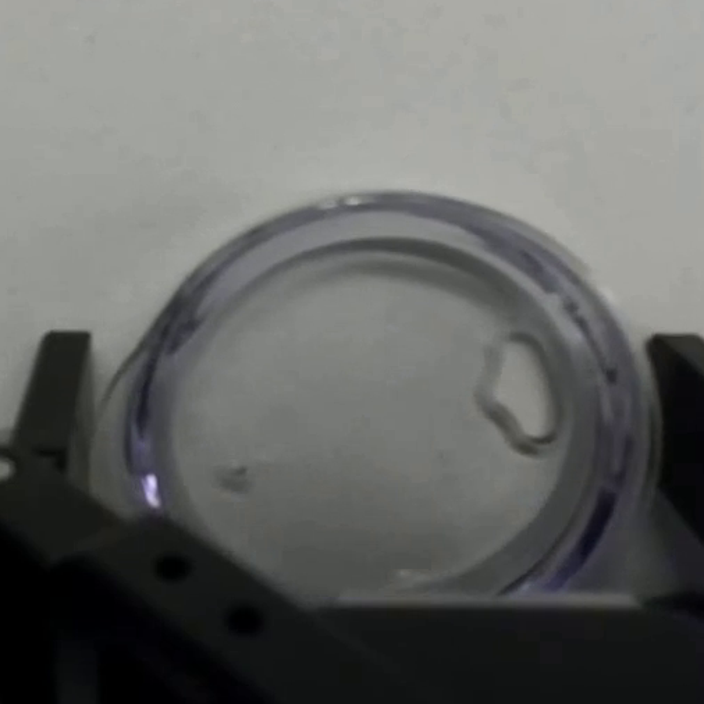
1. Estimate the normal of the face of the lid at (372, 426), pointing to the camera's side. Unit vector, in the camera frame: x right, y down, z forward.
[0.14, 0.33, -0.94]
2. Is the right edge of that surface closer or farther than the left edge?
farther
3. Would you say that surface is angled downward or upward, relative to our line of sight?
downward
